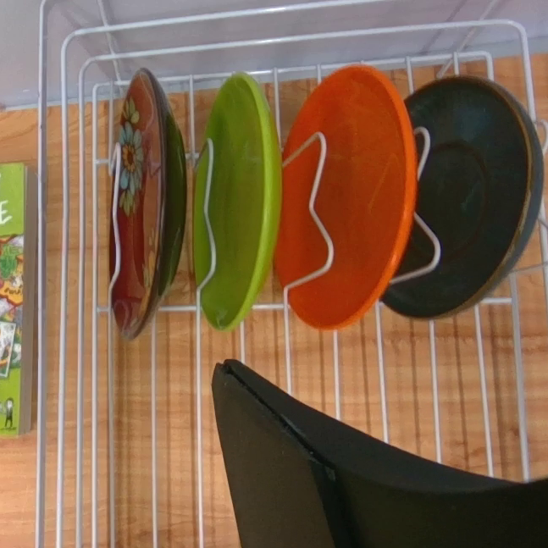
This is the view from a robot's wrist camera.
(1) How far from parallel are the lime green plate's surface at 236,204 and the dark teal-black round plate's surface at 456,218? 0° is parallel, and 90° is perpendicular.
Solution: 12°
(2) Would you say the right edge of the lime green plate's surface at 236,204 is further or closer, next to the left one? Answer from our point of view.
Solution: closer
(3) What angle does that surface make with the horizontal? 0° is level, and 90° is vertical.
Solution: 74°
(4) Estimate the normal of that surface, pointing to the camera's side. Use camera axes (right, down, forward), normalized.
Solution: [-0.91, -0.03, -0.42]
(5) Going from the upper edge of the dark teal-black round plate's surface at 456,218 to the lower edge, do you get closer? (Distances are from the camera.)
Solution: yes
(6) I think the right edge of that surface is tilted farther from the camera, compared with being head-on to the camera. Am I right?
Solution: no
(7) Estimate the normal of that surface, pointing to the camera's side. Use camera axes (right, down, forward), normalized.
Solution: [-0.80, -0.10, -0.59]
